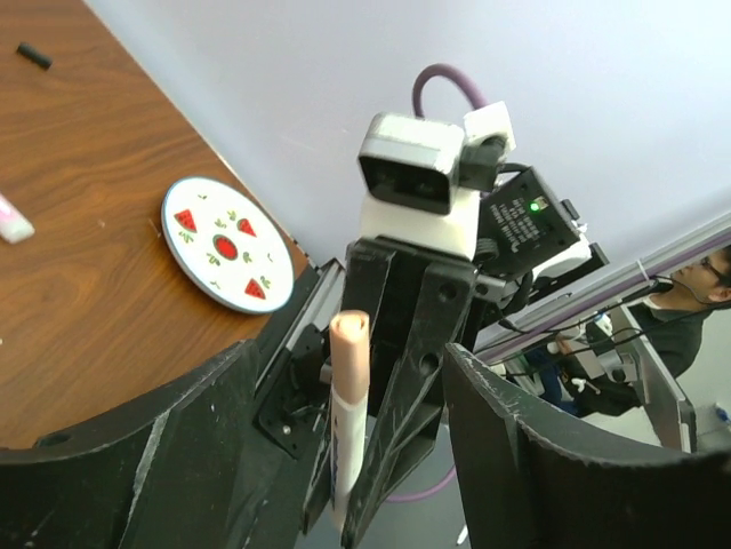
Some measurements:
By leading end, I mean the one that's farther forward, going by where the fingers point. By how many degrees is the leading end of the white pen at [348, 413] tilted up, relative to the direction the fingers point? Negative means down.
74

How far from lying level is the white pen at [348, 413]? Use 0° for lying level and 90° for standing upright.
45°.

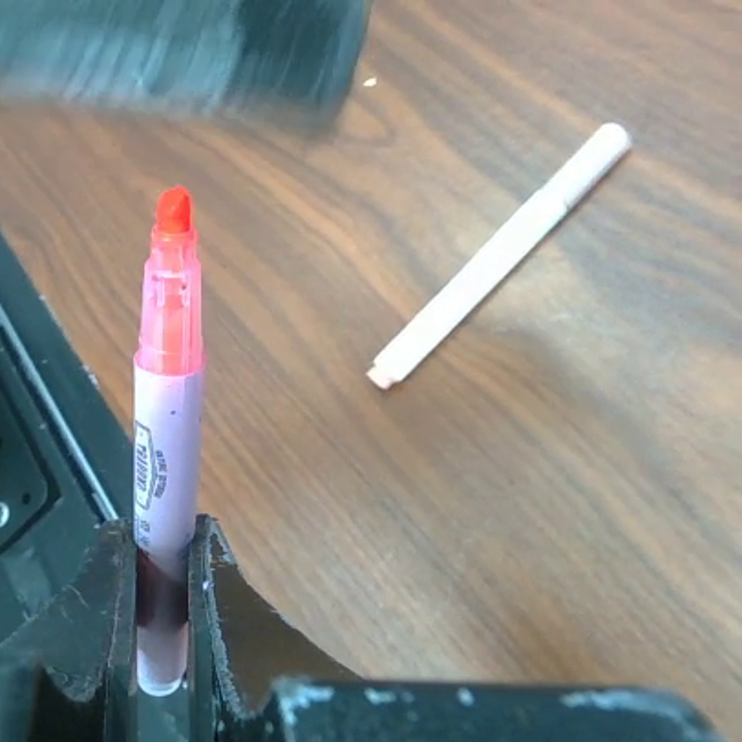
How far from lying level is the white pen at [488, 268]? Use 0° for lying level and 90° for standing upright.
1°.

